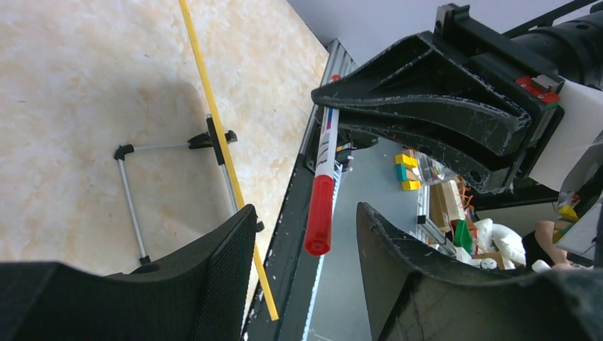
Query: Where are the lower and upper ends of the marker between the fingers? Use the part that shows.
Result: (316, 256) and (331, 108)
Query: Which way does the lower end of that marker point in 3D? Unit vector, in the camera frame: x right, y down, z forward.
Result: (-0.12, 0.73, -0.67)
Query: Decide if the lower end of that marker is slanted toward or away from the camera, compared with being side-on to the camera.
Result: Toward
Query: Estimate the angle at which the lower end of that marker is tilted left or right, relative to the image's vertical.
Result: 6 degrees left
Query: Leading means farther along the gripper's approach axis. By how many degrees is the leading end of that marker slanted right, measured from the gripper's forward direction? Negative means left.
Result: 6
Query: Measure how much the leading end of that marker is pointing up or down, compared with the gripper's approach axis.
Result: 2 degrees down
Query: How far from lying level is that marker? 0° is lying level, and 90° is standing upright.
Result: 11 degrees
